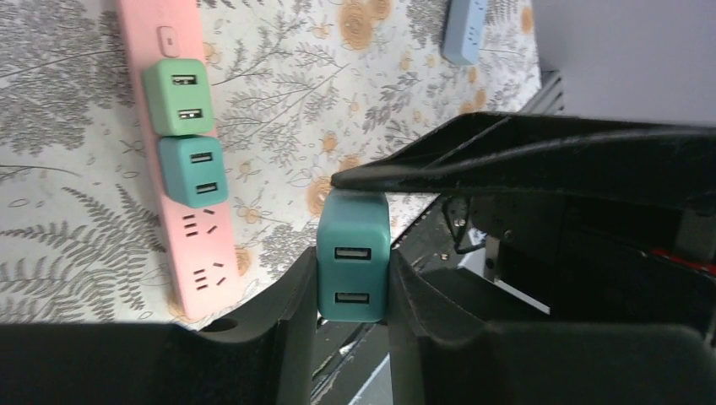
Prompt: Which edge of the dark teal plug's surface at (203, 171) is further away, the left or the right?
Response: the right edge

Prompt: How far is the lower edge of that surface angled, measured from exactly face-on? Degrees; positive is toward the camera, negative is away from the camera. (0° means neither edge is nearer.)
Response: -5

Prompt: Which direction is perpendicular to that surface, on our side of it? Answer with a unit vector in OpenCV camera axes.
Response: x=0.66, y=0.15, z=-0.74

